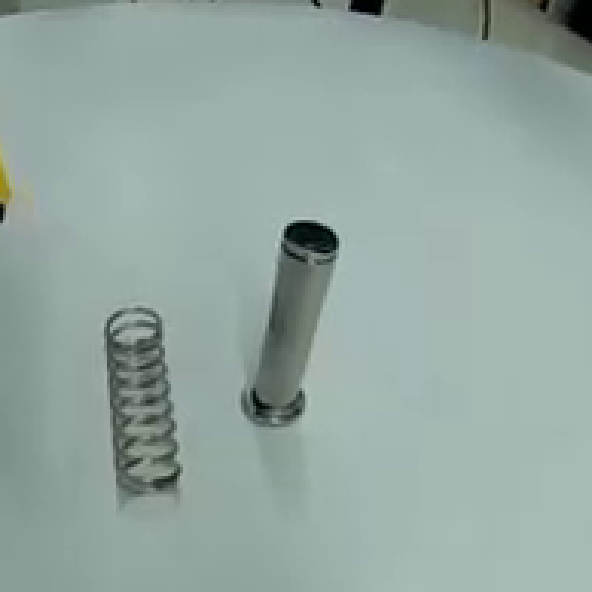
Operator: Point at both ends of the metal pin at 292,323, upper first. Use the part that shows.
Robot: 313,221 and 269,427
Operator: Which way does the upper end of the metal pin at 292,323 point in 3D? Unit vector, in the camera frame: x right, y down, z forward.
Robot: (0.16, -0.71, -0.69)
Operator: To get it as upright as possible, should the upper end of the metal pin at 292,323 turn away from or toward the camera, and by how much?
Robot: Turn it 5° away from the camera
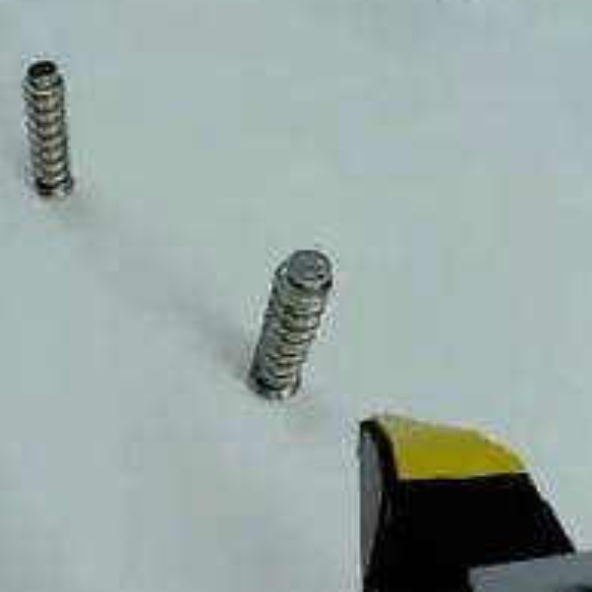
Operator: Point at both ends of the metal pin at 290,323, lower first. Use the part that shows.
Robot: 267,397 and 312,250
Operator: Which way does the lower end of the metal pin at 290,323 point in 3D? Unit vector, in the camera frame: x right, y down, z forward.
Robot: (-0.18, 0.65, 0.74)
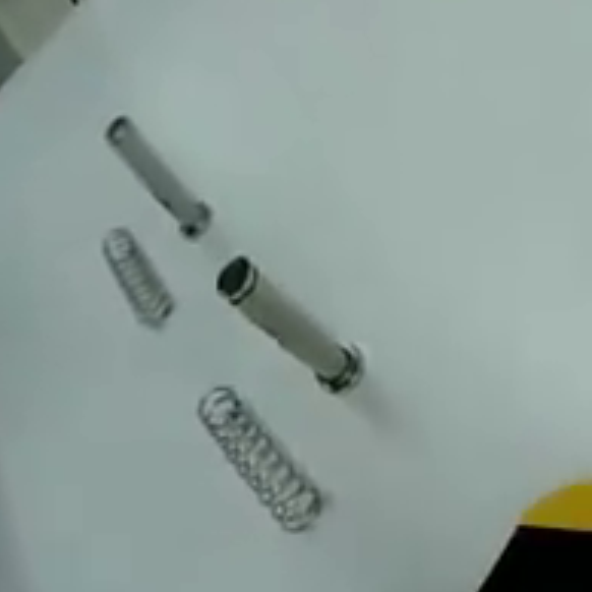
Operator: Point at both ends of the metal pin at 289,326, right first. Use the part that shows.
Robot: 357,381 and 223,267
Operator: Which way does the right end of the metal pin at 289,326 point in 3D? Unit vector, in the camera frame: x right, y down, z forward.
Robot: (0.54, 0.47, 0.70)
